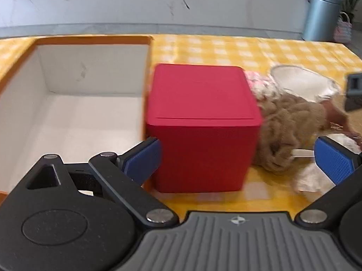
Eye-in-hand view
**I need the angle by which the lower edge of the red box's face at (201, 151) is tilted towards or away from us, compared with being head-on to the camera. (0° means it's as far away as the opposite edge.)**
48° away from us

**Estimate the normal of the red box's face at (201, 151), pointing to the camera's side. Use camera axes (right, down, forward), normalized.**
(0.03, 0.70, -0.71)

